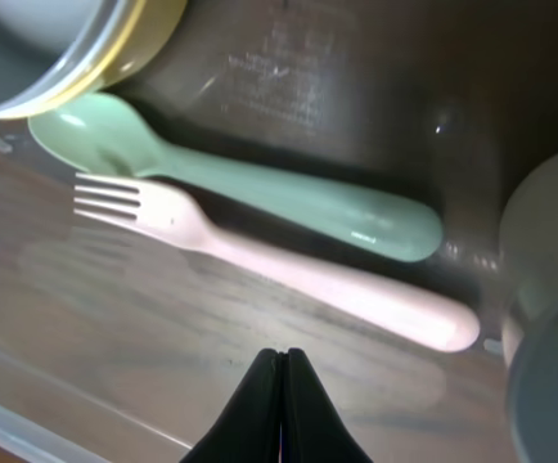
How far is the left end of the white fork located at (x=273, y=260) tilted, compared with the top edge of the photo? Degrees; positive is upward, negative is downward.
22
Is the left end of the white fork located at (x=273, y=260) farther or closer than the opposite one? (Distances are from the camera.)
Farther.
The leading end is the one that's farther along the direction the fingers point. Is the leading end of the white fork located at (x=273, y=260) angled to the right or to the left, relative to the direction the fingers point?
To the left.
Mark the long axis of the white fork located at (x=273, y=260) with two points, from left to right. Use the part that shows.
(x=74, y=180) and (x=475, y=341)
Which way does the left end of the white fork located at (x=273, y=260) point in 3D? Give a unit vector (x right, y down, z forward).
x=-0.92, y=-0.36, z=0.16
